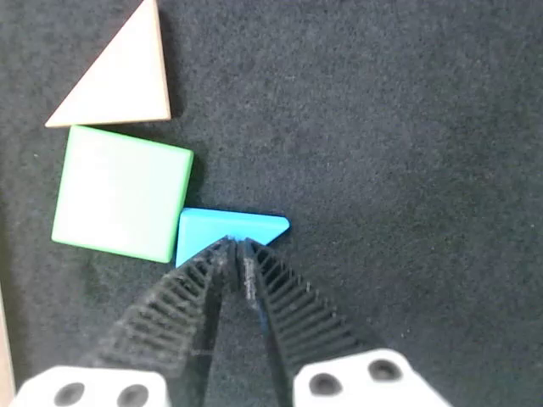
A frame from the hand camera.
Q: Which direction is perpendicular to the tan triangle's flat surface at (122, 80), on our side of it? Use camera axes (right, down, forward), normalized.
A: [0.04, 0.09, -1.00]
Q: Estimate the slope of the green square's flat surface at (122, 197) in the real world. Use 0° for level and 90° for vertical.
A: 0°
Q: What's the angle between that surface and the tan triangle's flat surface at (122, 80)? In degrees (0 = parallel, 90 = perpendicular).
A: 1°
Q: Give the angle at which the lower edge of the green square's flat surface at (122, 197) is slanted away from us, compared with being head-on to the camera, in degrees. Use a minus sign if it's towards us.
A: 6
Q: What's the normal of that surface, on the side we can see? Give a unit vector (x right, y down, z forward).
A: [0.05, 0.11, -0.99]
